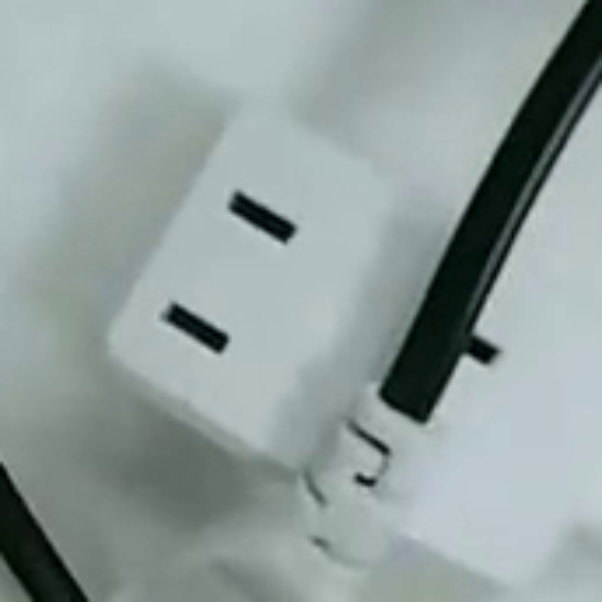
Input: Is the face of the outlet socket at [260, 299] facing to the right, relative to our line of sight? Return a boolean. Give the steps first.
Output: Normal (right, down, forward): x=-0.13, y=-0.02, z=-0.99
Result: False
